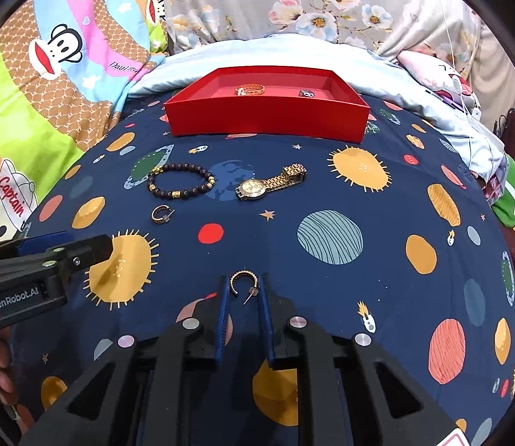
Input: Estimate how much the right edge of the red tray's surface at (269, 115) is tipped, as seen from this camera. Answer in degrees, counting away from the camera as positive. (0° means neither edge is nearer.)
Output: -5
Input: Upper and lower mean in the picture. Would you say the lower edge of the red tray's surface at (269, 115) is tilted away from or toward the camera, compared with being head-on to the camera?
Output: Away
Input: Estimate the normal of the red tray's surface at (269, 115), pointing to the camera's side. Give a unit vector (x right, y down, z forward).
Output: [-0.14, 0.78, -0.60]
